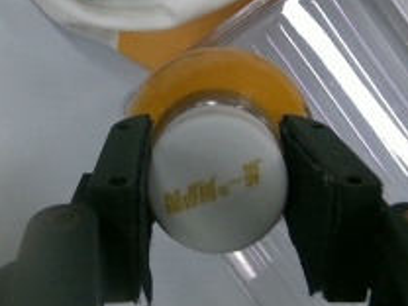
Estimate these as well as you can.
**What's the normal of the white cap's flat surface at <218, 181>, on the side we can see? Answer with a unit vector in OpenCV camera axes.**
[0.04, 0.20, -0.98]

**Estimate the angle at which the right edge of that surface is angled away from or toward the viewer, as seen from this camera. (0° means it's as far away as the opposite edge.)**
4° away.

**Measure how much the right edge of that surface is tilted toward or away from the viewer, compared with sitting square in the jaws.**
1° toward.

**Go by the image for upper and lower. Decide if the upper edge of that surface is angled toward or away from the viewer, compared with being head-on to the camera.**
Toward.

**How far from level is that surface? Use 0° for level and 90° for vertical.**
6°.

